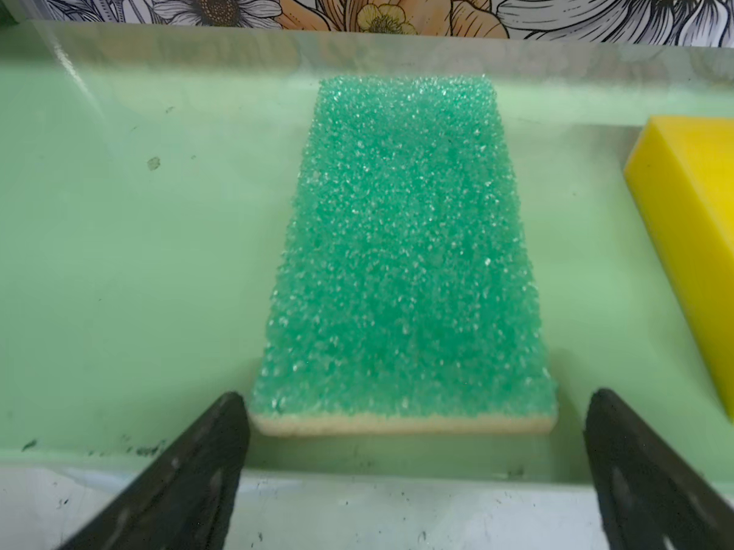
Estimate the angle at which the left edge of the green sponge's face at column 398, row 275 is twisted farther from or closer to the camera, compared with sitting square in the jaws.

Closer to the camera by 2 degrees

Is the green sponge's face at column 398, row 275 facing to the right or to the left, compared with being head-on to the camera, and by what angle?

0 degrees

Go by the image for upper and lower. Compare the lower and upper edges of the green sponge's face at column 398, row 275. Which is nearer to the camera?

The lower edge

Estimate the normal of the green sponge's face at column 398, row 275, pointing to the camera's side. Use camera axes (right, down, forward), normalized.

[-0.06, -0.51, -0.86]

